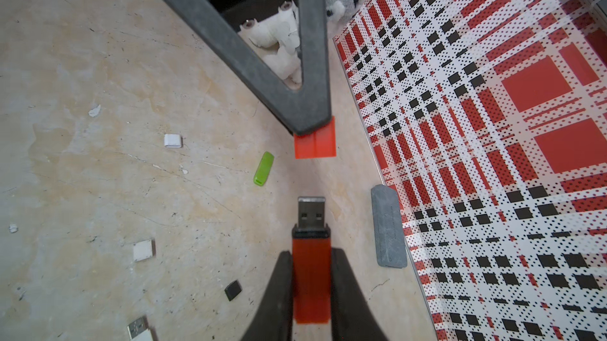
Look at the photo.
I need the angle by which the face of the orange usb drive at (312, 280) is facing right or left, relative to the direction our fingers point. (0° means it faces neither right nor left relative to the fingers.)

0°

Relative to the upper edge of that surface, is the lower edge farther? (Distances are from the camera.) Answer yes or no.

yes

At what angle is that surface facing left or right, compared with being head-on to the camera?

0°

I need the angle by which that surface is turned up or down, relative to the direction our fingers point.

27° up

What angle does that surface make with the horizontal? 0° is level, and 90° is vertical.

46°

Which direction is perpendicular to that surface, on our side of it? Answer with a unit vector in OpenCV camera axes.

(-0.03, 0.10, -0.99)

